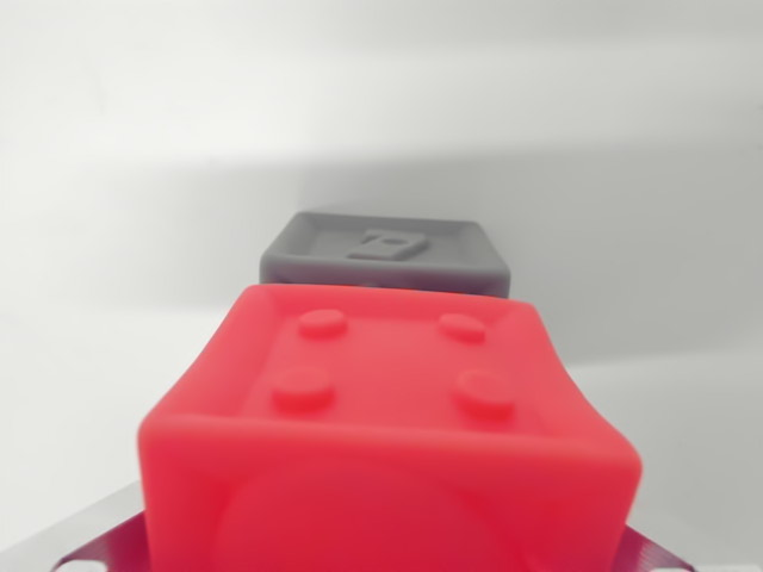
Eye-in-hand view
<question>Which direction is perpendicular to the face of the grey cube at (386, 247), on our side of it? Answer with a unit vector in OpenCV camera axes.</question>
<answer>x=0.04, y=-0.95, z=-0.32</answer>
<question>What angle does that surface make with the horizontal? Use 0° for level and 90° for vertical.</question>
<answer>88 degrees.</answer>
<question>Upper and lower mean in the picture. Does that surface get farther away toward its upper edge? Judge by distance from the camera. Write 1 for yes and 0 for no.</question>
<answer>1</answer>
